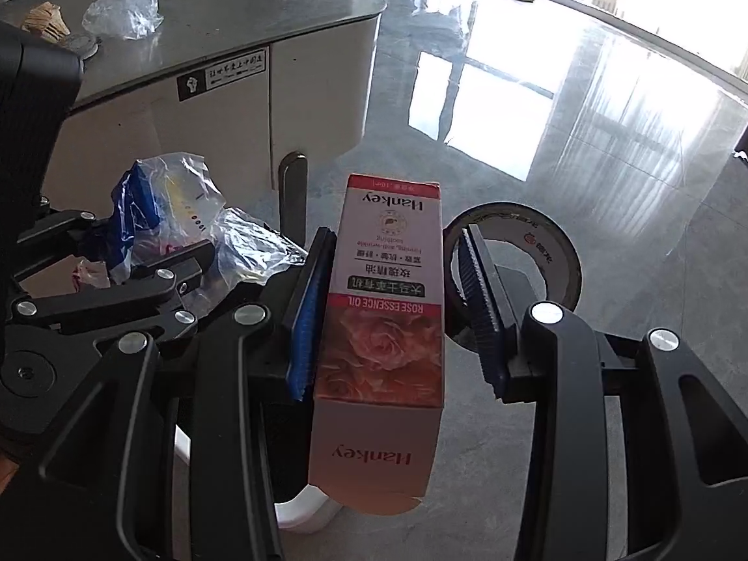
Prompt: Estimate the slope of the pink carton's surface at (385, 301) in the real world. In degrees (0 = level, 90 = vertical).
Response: 6 deg

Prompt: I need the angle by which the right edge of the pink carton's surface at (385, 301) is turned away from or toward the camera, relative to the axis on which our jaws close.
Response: away by 6 deg

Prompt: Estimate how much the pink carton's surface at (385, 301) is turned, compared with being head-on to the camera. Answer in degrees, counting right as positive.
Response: 6

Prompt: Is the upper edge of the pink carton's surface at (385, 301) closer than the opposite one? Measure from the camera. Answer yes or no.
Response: no

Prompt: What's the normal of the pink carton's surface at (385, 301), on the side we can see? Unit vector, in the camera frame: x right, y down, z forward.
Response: [0.06, -0.50, -0.86]

